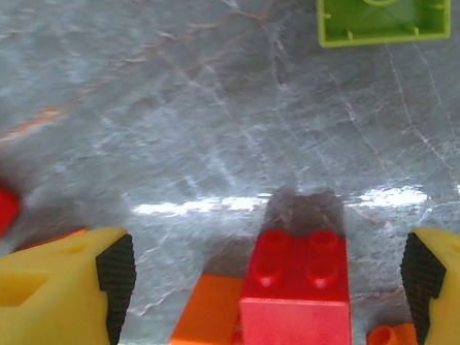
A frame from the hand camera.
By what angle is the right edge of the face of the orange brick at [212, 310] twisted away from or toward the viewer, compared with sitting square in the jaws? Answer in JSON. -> {"direction": "toward", "degrees": 2}
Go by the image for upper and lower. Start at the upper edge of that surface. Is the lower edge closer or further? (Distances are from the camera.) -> Closer.
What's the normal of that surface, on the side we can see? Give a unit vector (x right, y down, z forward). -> x=-0.07, y=-0.91, z=-0.40
